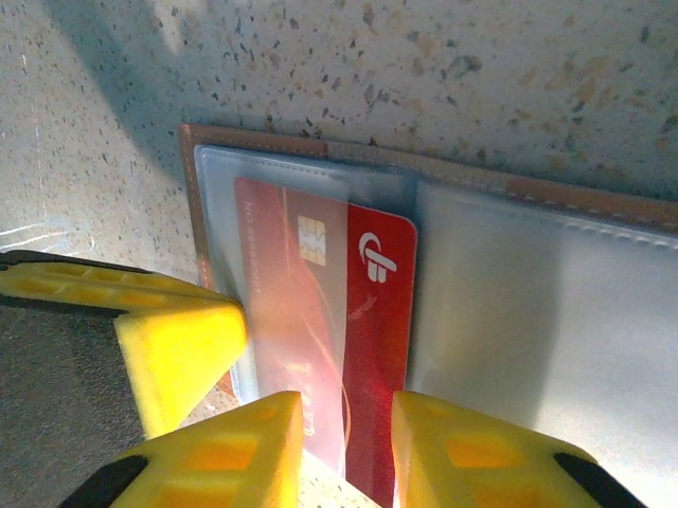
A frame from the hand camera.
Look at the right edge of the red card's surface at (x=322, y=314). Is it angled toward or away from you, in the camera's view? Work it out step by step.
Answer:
Normal (right, down, forward): (-0.64, 0.29, -0.71)
Result: toward
